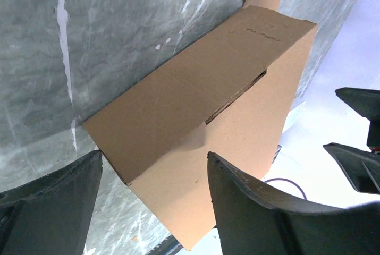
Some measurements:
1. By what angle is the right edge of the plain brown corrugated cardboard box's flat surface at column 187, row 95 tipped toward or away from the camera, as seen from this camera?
Toward by 9 deg
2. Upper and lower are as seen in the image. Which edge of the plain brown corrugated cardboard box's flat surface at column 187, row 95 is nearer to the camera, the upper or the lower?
Lower
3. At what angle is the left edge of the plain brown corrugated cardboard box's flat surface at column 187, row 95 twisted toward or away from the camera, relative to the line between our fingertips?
Away by 12 deg
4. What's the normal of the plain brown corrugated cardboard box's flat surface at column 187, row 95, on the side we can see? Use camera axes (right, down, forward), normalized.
[-0.10, -0.57, -0.81]
